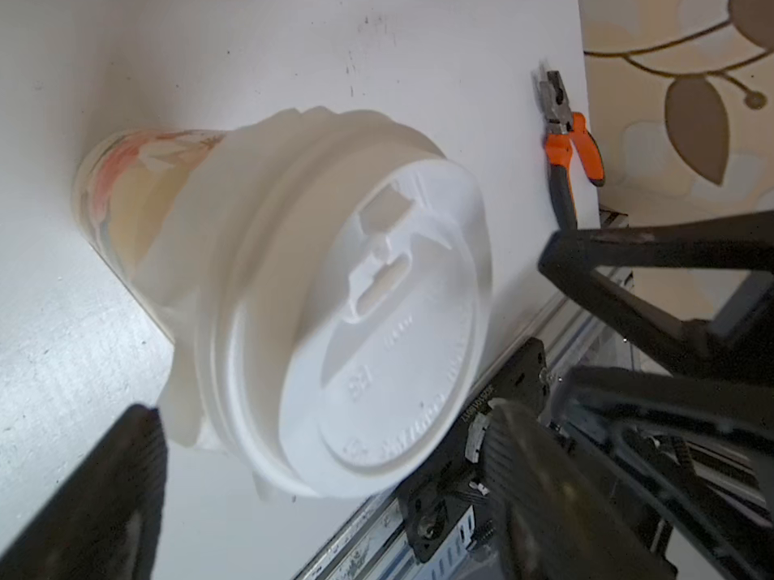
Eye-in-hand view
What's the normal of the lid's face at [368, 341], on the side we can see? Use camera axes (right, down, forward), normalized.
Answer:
[0.72, 0.32, -0.62]
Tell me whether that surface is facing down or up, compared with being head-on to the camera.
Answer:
Down
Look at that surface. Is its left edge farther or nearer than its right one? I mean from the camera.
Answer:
Nearer
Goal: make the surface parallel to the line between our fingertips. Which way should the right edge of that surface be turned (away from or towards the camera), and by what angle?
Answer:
Turn it 40° towards the camera
